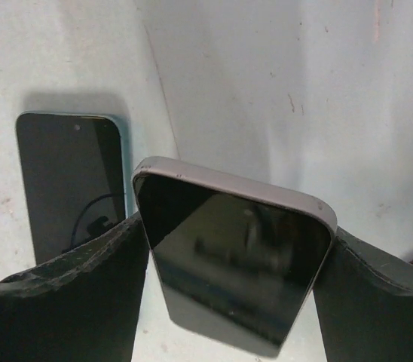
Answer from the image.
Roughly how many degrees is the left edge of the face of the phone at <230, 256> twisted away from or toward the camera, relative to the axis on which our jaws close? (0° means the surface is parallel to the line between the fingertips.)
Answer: 13° away.
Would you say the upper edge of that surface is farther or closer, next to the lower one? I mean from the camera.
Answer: Closer.
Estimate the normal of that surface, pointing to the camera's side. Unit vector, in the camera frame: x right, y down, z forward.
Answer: [-0.29, 0.63, -0.72]
